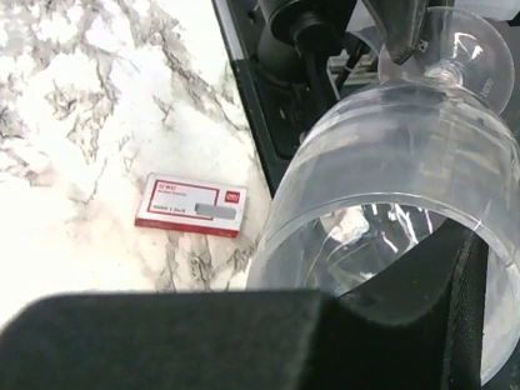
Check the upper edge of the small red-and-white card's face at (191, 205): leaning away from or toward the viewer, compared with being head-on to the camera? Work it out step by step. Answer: Normal (right, down, forward): [0.16, -0.40, -0.90]
Result: away
